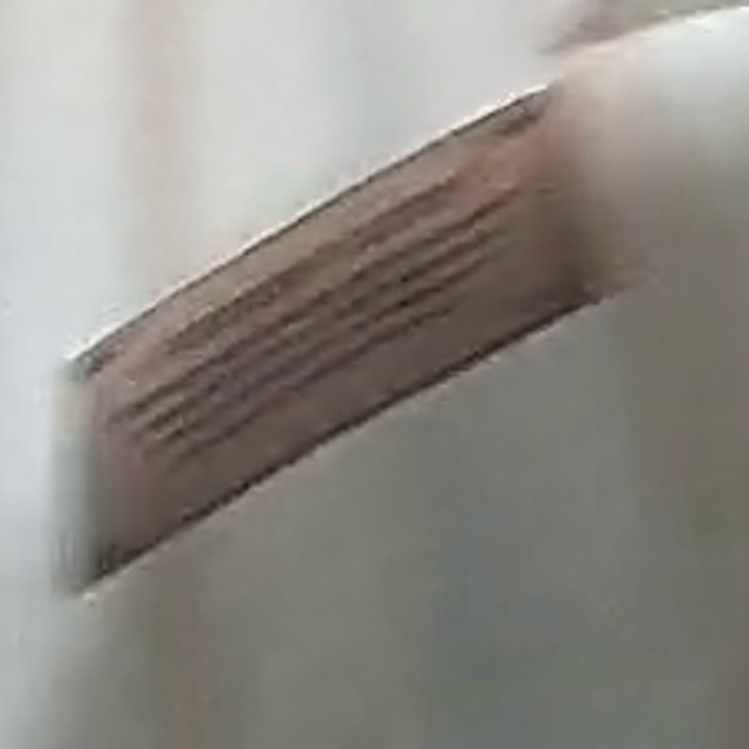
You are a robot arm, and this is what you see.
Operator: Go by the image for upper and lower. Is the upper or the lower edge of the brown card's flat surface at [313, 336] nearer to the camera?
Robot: lower
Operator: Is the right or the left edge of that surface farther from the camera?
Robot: left
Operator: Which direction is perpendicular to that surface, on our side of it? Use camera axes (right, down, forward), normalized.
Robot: (-0.53, -0.62, -0.58)
